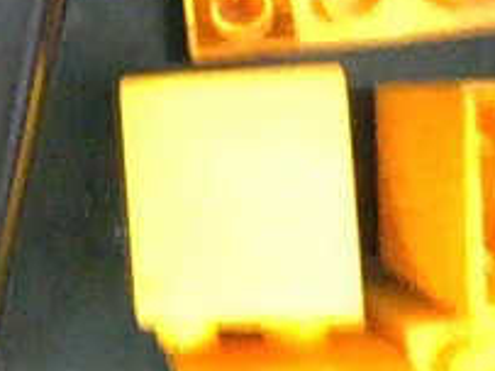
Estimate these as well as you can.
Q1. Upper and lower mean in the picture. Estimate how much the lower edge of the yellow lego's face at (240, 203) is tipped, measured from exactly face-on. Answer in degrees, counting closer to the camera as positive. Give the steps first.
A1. Normal (right, down, forward): (0.17, 0.09, -0.98)
Result: -6

